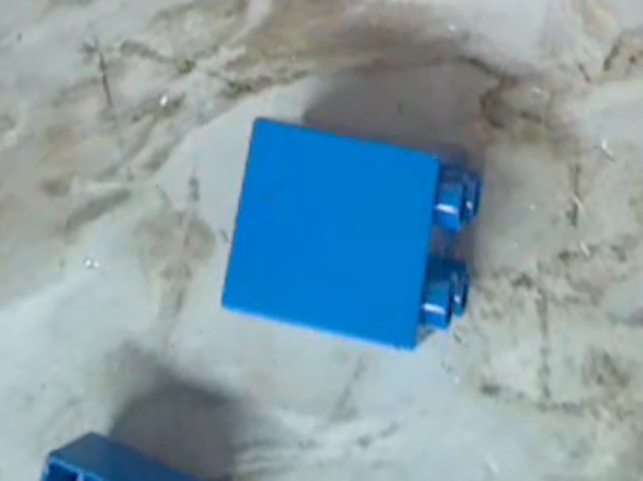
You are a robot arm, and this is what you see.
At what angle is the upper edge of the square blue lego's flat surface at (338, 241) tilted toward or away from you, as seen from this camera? 5 degrees toward
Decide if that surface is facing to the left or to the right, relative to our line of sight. Left
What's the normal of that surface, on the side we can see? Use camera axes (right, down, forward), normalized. [-0.28, 0.08, -0.96]
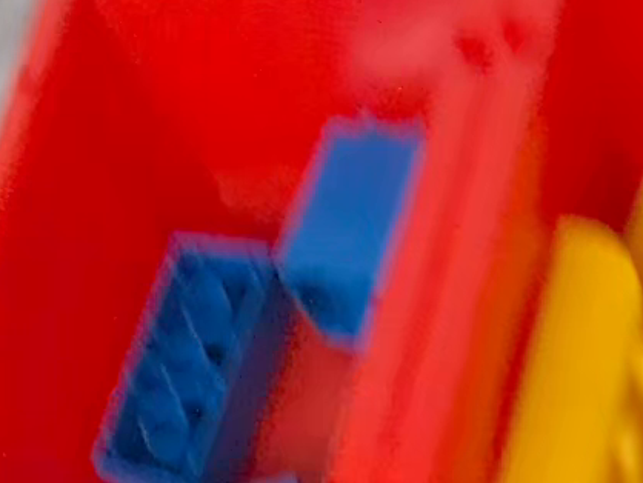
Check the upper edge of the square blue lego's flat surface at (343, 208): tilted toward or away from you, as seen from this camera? Away
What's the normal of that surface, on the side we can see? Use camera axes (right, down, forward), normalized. [-0.39, -0.54, -0.75]
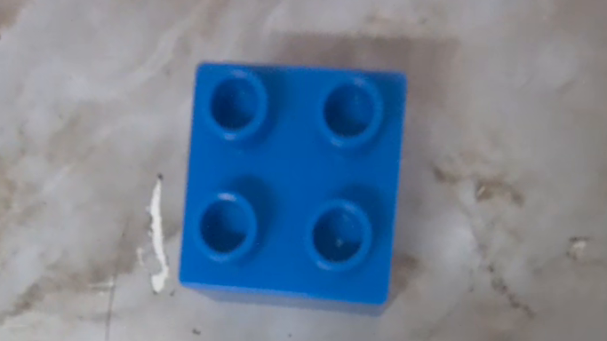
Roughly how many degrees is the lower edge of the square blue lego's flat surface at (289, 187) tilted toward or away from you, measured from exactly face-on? 16 degrees toward
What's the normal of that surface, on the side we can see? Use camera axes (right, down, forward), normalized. [-0.08, -0.29, -0.95]
